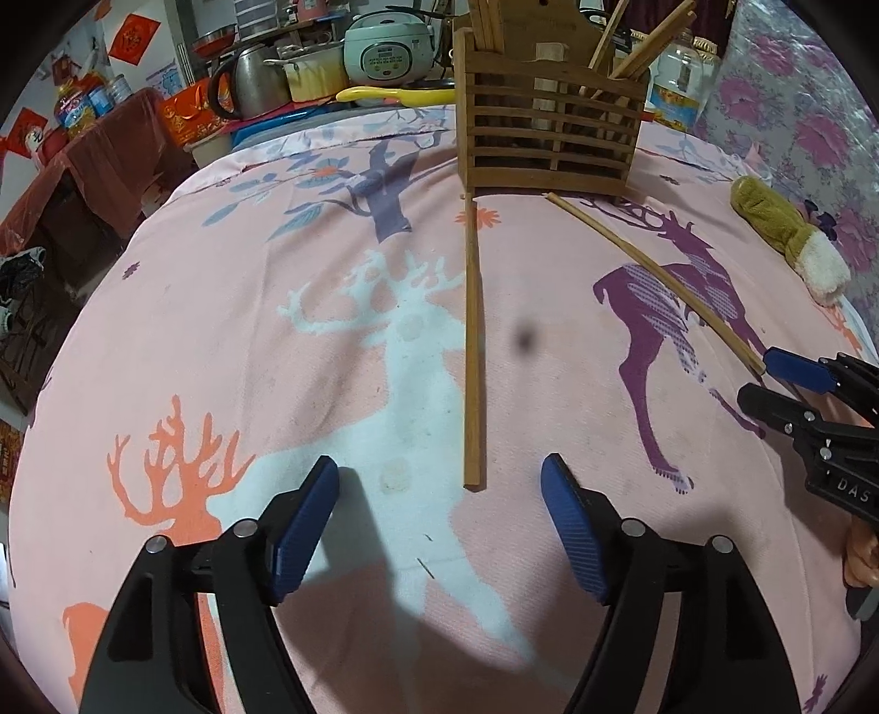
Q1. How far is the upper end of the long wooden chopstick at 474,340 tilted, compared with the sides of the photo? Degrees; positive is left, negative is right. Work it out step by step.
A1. Ends: upper 469,192; lower 474,490
Result: 1

